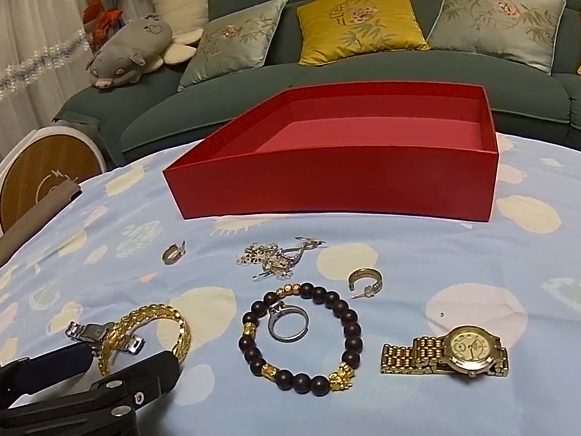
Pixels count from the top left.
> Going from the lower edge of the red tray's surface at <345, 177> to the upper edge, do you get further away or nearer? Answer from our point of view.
Nearer
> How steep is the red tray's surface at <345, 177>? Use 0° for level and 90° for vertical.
89°
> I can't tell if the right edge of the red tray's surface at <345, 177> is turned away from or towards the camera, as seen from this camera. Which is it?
Towards
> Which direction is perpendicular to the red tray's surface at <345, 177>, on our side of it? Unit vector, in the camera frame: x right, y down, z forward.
[-0.36, 0.55, -0.75]
